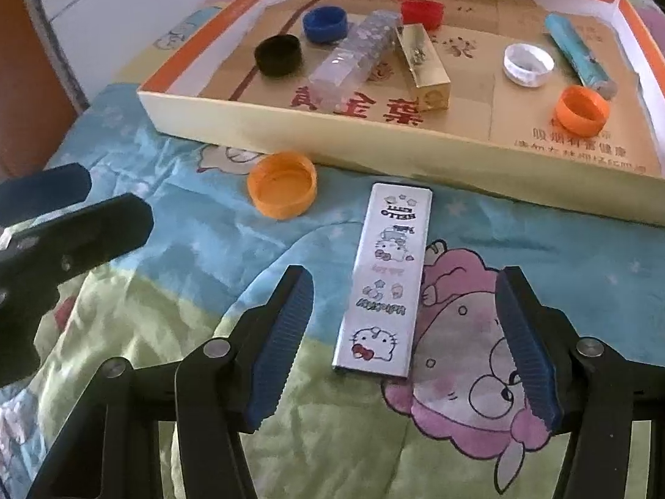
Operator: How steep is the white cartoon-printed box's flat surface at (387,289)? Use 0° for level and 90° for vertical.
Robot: 1 degree
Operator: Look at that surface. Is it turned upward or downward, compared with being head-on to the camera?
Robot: Up
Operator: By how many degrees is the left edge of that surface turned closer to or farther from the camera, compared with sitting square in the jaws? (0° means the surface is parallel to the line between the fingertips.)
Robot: 0 degrees
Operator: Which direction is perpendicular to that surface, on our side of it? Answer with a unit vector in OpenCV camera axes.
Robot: x=-0.16, y=-0.47, z=-0.87
